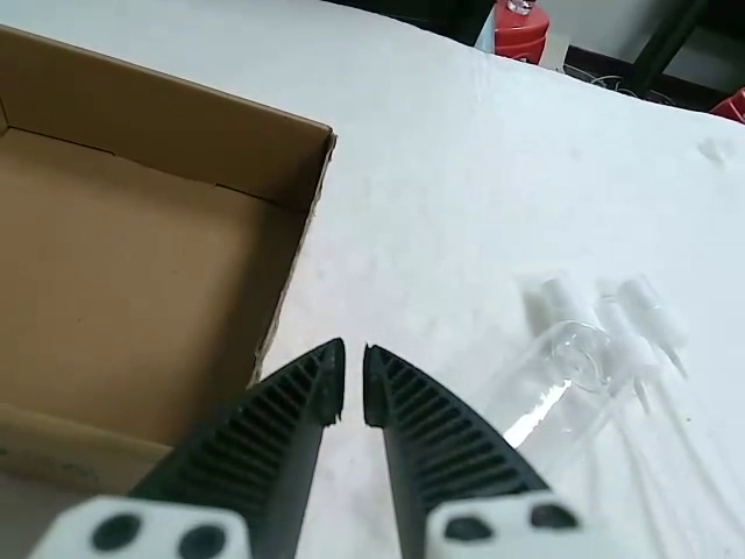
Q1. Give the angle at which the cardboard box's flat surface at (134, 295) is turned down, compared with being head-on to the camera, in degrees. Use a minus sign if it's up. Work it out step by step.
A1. Normal (right, down, forward): x=0.23, y=-0.60, z=-0.77
Result: -36

